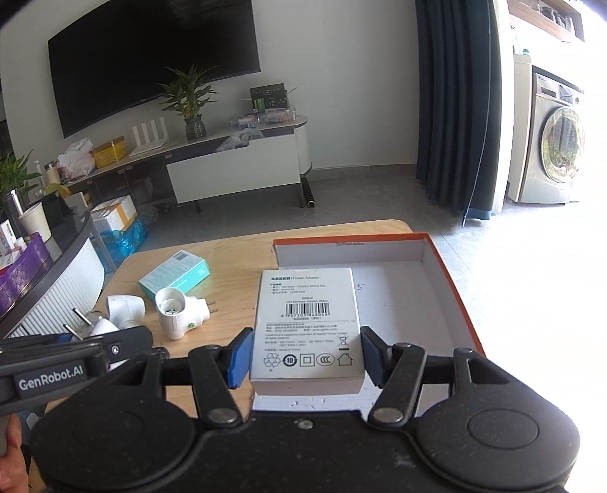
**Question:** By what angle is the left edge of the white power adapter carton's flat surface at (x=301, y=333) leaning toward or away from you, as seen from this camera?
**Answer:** Away from me by 3 deg

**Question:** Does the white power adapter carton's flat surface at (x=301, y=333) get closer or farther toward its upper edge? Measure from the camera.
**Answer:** Farther

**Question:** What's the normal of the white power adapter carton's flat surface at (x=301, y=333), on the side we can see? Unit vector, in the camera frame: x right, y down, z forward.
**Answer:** (-0.03, -0.76, -0.65)

